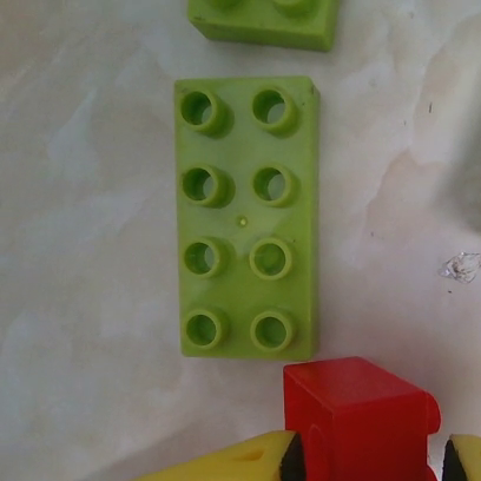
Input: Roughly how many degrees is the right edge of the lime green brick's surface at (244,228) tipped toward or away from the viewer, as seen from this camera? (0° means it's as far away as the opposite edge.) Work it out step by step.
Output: Normal (right, down, forward): x=-0.31, y=0.01, z=-0.95
Result: toward the viewer by 18°
